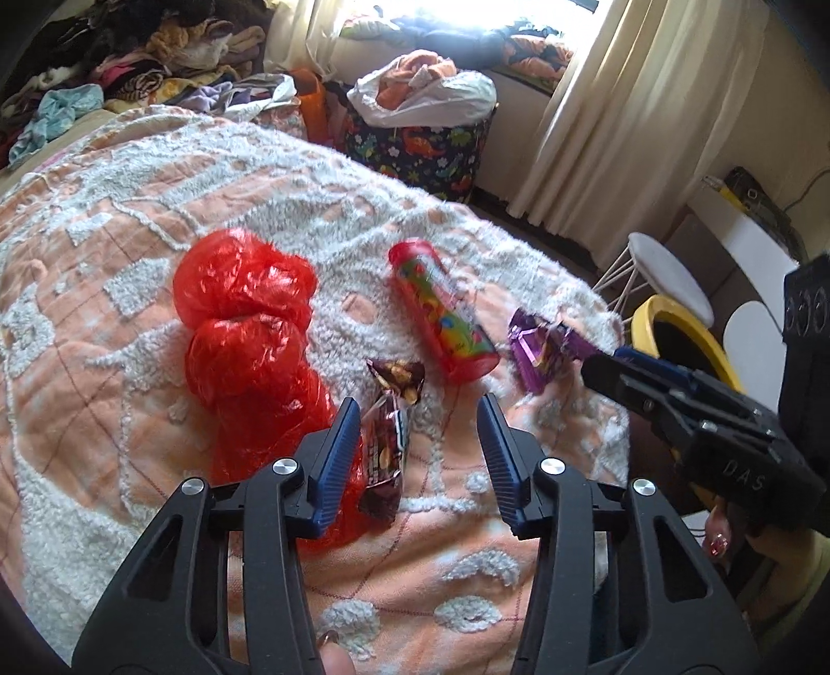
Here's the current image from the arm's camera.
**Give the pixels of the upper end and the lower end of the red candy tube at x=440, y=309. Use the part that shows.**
x=400, y=241 and x=478, y=378

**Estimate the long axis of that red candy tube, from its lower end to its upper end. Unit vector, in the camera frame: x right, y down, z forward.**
(-0.37, -0.78, 0.51)

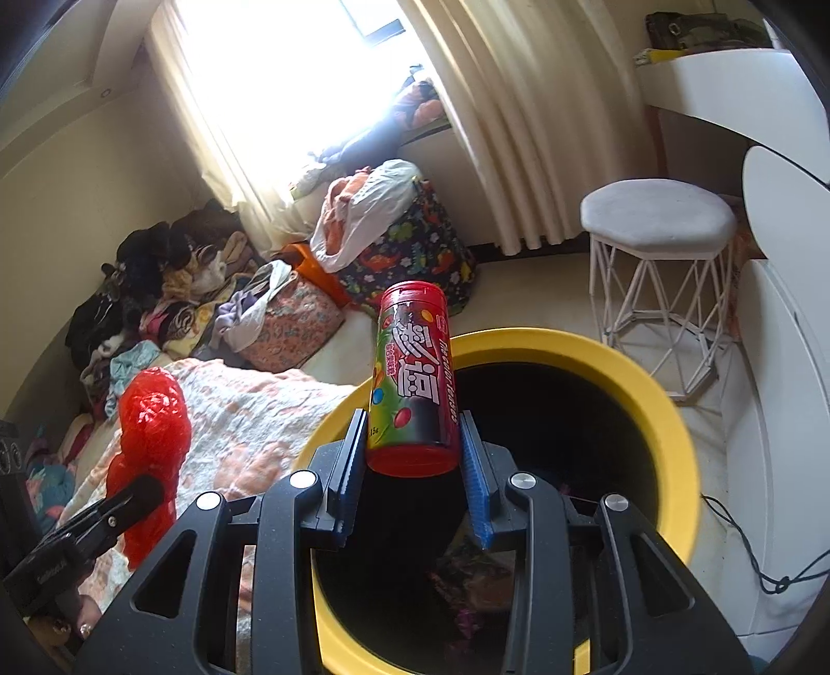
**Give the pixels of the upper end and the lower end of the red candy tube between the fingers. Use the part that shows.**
x=412, y=280 and x=414, y=478

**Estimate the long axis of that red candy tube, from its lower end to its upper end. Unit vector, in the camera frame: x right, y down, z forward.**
(-0.01, -0.72, 0.69)

